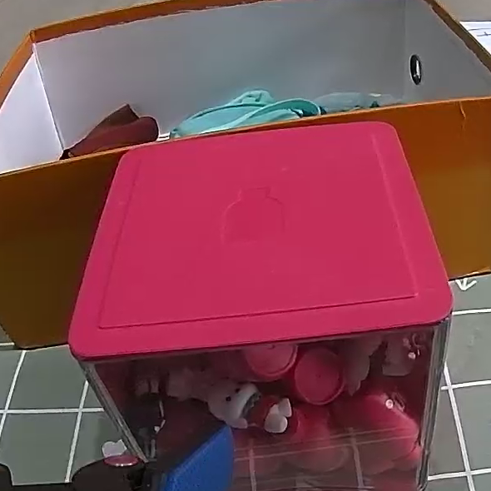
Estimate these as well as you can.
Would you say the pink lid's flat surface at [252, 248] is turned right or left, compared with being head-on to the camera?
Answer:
Left
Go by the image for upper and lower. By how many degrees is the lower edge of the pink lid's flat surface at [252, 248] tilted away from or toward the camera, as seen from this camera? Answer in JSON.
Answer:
{"direction": "toward", "degrees": 49}
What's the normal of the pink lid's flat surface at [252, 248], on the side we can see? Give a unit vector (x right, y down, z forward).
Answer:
[-0.15, -0.75, -0.65]
